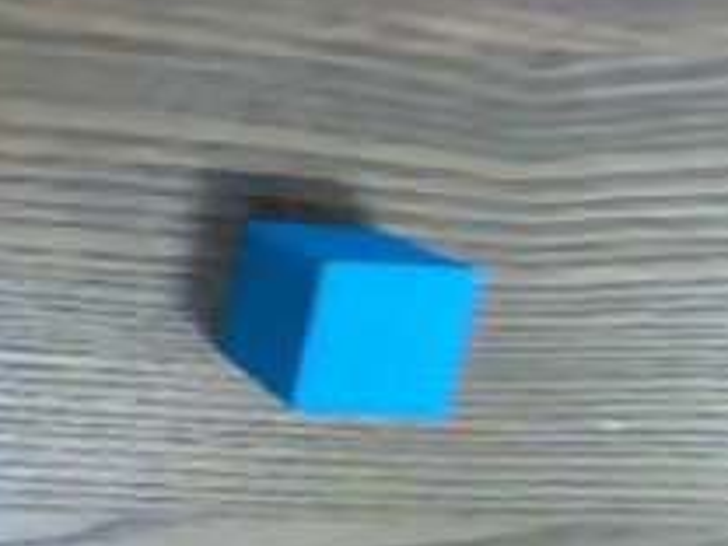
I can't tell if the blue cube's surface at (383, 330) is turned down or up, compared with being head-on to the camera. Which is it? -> Down
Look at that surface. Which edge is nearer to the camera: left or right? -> The left edge
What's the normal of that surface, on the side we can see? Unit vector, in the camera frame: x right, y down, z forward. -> (0.49, 0.26, -0.83)
